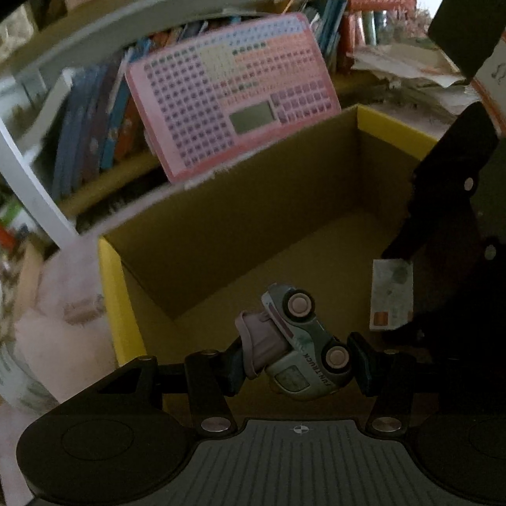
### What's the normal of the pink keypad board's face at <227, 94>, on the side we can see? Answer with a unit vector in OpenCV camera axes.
(0.26, 0.29, -0.92)

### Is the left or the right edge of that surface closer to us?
left

